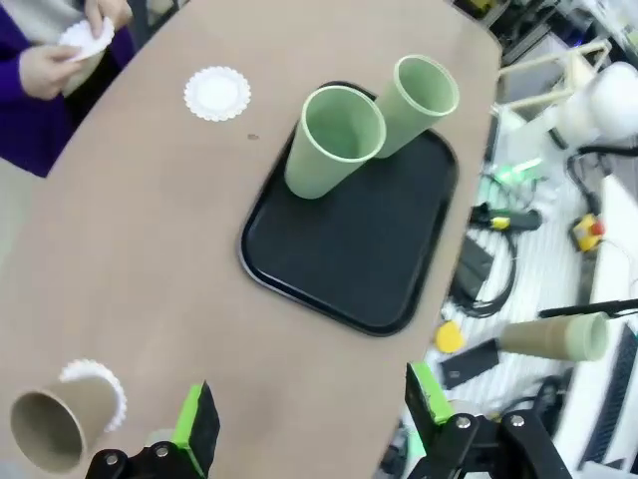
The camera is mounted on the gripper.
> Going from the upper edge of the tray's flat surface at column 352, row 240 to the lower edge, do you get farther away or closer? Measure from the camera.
closer
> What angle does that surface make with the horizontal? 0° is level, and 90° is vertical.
0°
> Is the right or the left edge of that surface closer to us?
the left edge
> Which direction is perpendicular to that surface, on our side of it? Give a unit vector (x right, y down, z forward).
[0.28, -0.18, -0.94]
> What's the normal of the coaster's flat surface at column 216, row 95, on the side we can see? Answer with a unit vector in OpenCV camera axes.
[0.29, -0.17, -0.94]
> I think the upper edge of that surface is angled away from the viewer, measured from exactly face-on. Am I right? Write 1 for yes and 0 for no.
1
